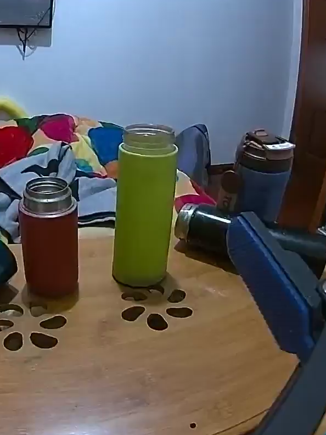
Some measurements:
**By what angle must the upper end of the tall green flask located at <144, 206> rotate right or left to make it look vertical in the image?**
turn it left by 4°

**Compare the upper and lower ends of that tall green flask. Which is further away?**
lower

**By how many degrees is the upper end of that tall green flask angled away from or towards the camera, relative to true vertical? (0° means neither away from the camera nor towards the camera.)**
away by 1°

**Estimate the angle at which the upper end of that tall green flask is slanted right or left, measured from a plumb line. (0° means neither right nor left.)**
0°

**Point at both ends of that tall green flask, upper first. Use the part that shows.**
<149, 125> and <137, 287>

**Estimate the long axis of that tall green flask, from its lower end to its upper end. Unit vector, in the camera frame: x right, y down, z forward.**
x=0.08, y=-0.89, z=-0.46

